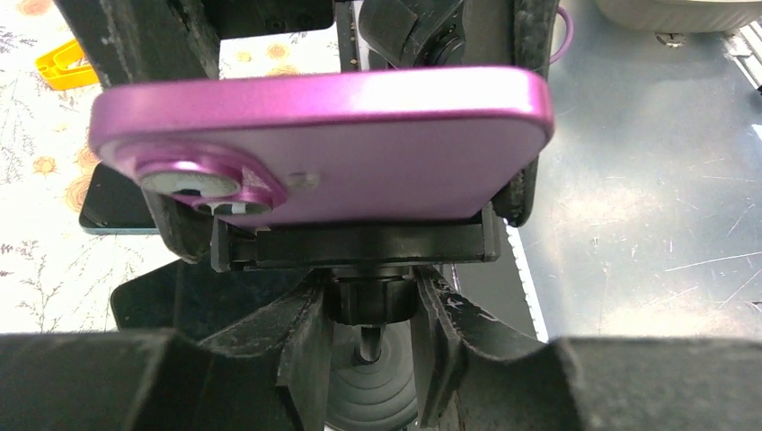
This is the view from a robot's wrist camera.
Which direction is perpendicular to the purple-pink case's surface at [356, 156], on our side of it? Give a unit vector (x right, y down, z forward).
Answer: [0.04, 0.96, -0.26]
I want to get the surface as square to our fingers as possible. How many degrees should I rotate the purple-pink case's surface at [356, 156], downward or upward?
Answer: Turn it up by 25 degrees.
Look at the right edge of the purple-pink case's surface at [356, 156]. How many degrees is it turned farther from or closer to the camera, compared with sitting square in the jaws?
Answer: Farther by 3 degrees.
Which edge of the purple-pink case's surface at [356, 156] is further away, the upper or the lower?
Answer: Lower.
